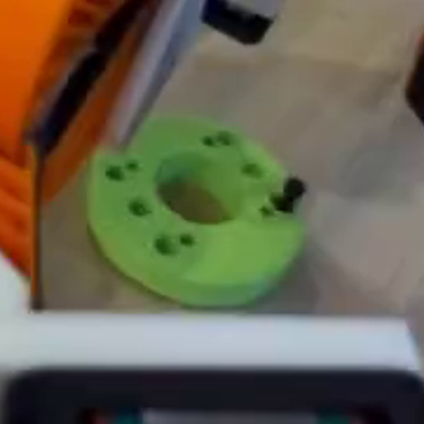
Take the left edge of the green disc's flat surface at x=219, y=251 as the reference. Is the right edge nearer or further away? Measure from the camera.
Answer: Further away
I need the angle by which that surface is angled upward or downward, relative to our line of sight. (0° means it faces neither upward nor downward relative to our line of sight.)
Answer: Up by 38 degrees
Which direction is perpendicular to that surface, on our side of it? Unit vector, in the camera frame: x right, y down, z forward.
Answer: [0.27, -0.62, -0.74]
